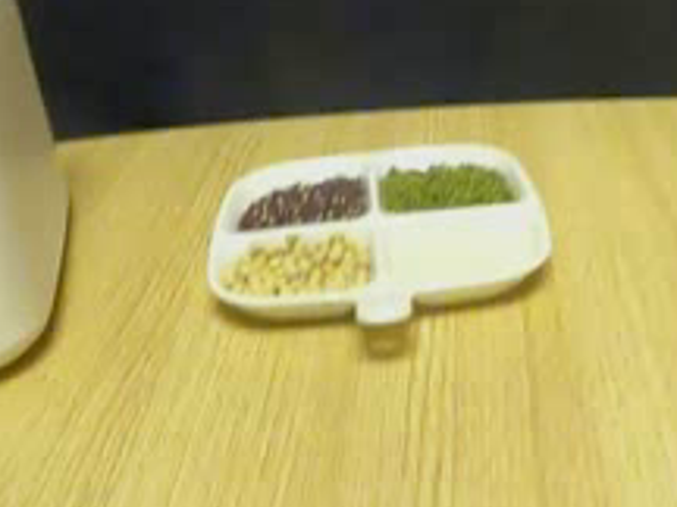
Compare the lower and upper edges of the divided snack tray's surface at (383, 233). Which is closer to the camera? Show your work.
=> Normal (right, down, forward): x=-0.13, y=-0.88, z=-0.46
Result: the lower edge
